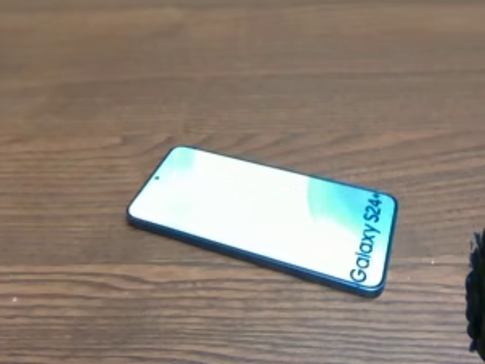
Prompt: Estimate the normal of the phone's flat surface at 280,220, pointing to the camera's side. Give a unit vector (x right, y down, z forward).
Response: x=-0.02, y=-0.73, z=-0.68

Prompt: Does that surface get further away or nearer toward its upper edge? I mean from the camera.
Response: Further away

